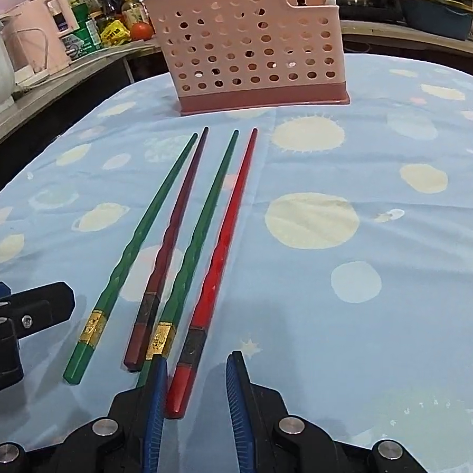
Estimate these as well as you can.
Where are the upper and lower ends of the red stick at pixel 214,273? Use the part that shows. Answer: 255,128 and 171,419
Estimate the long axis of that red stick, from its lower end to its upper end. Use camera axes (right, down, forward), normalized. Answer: x=0.17, y=-0.67, z=0.73
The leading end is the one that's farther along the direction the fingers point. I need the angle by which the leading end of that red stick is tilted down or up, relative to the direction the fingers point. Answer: Up by 37 deg
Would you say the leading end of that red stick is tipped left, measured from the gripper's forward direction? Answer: Nope
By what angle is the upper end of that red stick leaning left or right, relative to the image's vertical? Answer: Right by 16 deg
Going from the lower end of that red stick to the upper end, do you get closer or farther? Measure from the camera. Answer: Farther
